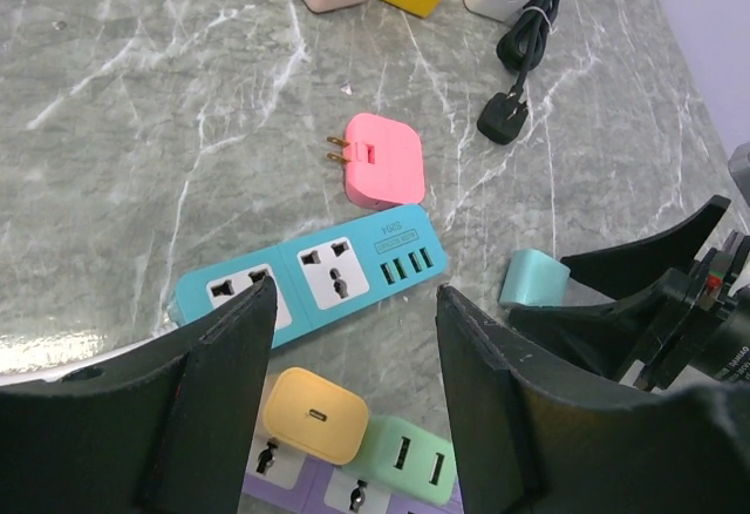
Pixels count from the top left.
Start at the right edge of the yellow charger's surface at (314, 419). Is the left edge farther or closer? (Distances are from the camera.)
Closer.

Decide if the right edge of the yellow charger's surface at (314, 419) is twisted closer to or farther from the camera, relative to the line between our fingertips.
Farther.

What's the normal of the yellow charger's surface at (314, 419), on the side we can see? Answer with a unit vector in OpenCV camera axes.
(0.46, -0.28, -0.84)

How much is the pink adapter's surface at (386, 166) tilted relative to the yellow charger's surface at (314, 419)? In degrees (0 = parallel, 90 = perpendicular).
0 deg.

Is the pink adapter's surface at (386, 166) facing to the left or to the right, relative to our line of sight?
Right.

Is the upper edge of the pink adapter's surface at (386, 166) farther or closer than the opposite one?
Farther.

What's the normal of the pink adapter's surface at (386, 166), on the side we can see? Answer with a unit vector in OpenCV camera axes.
(0.45, -0.29, -0.84)

